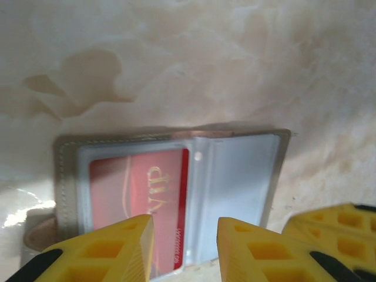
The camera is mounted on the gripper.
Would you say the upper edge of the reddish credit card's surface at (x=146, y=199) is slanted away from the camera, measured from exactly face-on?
no

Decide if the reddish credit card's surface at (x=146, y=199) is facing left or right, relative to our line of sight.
right

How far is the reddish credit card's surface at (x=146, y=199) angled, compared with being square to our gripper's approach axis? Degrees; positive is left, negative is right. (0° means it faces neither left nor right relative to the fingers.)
-29

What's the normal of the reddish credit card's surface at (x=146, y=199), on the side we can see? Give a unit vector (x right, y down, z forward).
[0.49, 0.28, -0.83]

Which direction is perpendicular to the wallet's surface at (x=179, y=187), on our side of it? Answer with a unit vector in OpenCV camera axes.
[0.50, 0.27, -0.82]

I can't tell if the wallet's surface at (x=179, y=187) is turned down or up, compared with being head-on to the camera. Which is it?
down

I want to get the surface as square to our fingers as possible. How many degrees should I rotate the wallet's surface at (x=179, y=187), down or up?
turn it down by 7 deg

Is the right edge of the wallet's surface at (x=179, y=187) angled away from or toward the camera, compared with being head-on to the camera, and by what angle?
away by 31 deg

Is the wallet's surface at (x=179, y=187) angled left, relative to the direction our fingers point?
no

